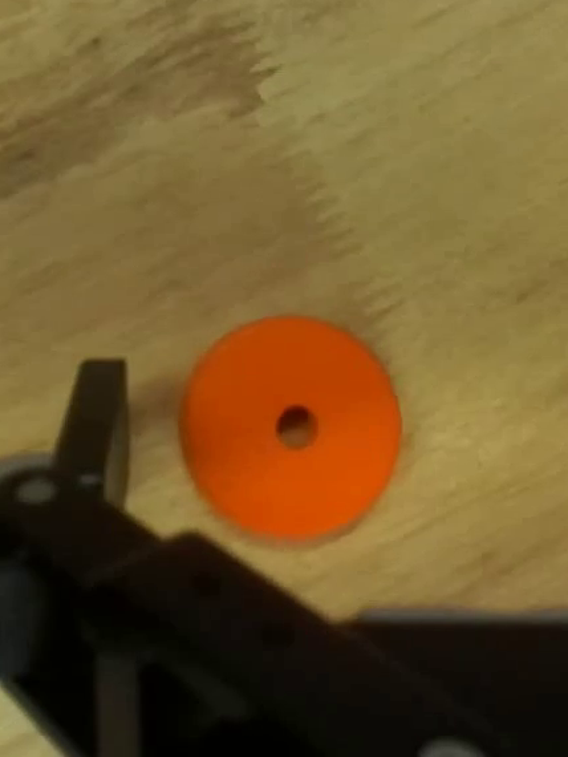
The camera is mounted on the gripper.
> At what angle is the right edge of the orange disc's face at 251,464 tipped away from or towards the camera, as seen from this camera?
5 degrees away.
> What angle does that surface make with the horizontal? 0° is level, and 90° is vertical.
3 degrees.
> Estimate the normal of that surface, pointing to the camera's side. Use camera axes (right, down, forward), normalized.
[0.12, 0.03, -0.99]
